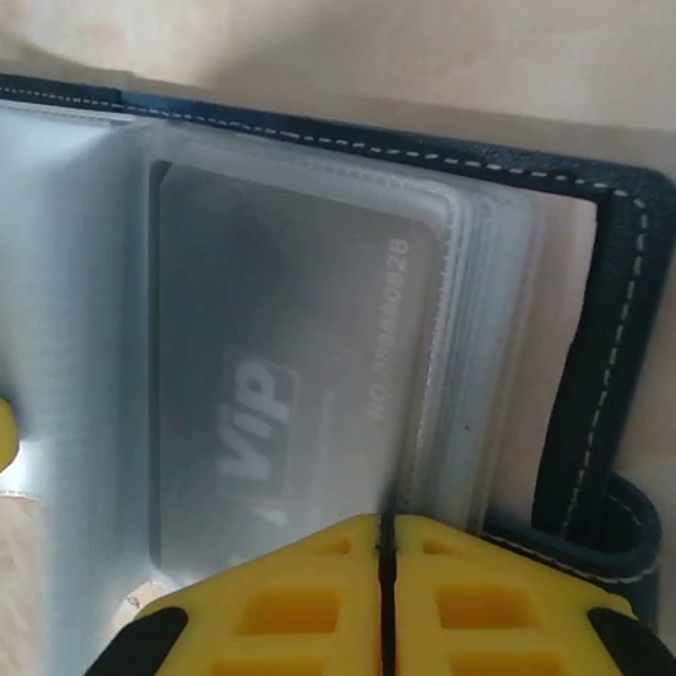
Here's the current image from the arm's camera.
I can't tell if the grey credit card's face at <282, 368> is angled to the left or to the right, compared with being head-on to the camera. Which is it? left
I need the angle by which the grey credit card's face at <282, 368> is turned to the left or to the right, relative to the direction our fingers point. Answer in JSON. {"direction": "left", "degrees": 34}
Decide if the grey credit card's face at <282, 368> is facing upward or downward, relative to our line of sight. down
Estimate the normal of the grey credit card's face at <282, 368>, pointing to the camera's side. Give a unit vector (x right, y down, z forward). (-0.61, 0.23, -0.76)
